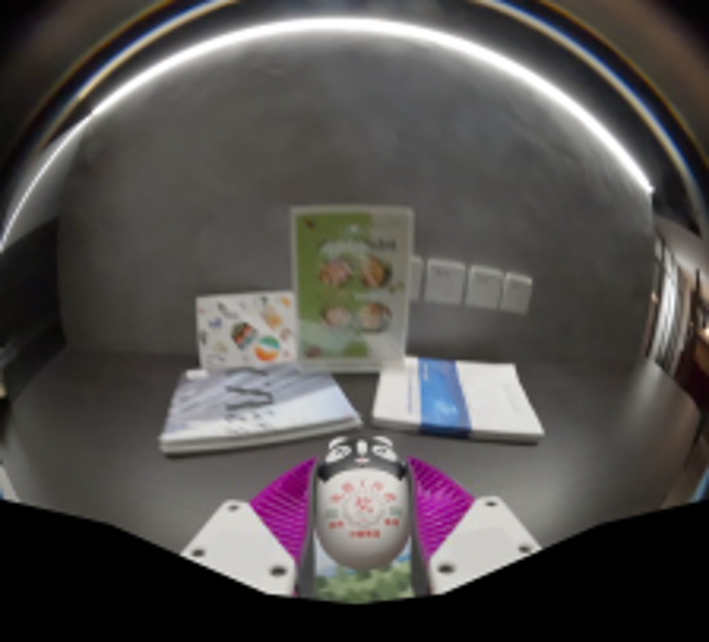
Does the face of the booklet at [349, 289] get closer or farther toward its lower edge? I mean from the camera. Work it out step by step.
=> Normal (right, down, forward): [0.05, 0.31, -0.95]
Result: farther
